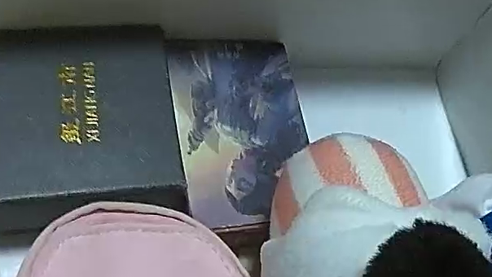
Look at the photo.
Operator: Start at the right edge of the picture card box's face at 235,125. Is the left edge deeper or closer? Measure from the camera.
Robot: closer
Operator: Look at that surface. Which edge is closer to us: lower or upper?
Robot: the lower edge
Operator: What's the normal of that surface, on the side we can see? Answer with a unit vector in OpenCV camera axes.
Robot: x=0.27, y=-0.46, z=-0.85
